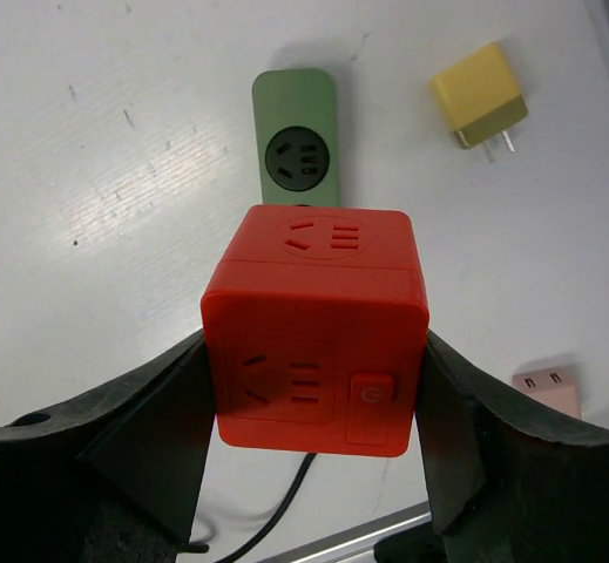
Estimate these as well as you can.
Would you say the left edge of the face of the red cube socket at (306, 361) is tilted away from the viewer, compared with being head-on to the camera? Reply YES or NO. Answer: YES
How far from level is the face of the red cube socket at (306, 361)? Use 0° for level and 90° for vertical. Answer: 4°
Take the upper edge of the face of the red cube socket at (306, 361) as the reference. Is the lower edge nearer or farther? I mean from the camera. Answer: Farther
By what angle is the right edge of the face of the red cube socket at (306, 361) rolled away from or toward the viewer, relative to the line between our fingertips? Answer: Toward by 4°
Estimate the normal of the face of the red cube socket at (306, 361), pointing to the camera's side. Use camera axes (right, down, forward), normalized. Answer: (-0.14, 0.41, -0.90)
